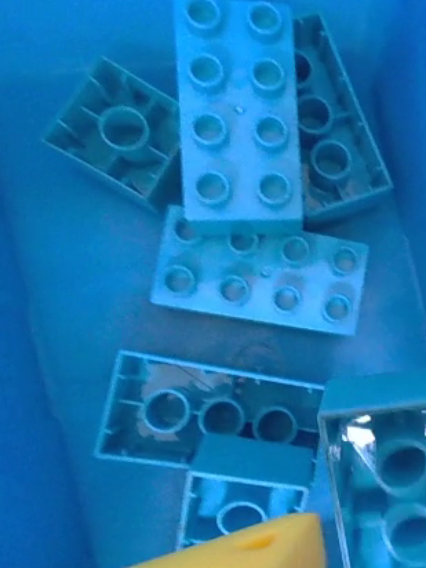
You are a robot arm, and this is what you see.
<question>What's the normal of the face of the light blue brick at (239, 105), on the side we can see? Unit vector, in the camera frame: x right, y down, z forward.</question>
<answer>(-0.13, -0.14, -0.98)</answer>
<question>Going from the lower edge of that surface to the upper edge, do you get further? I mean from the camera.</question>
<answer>yep</answer>
